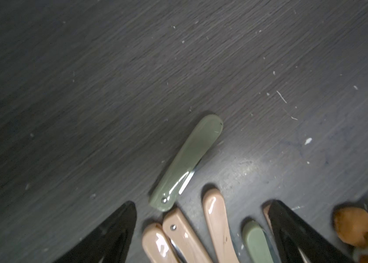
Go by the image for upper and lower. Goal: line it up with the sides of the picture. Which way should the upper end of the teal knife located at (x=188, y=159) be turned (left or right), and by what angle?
turn it left by 32 degrees
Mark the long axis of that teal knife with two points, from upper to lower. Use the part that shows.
(x=216, y=114) and (x=156, y=210)
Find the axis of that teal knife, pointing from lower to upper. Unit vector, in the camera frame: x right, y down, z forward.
(0.56, -0.83, -0.04)
